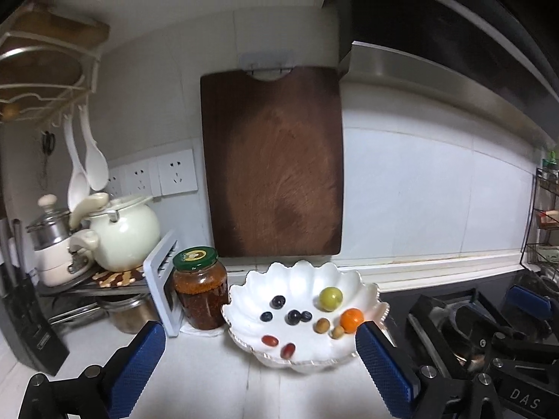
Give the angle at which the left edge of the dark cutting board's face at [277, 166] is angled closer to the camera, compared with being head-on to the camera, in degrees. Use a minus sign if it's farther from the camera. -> 0
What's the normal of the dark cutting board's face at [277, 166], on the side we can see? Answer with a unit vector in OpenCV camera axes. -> (0.01, 0.23, -0.97)
